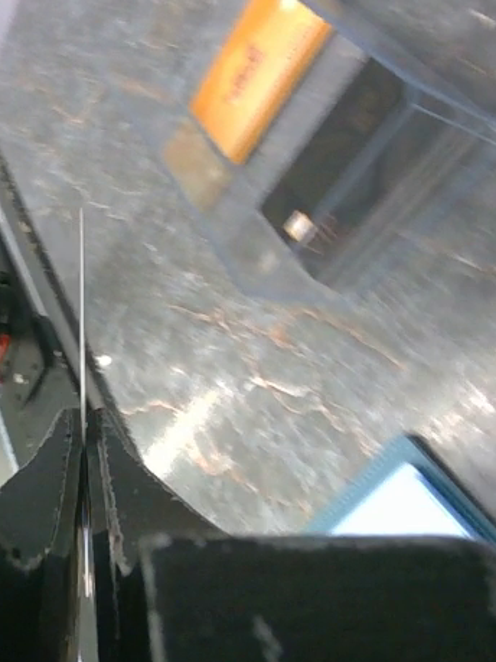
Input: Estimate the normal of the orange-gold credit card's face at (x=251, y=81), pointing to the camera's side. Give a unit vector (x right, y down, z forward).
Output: x=-0.69, y=-0.04, z=-0.72
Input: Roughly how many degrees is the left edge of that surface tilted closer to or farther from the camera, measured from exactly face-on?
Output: farther from the camera by 47°
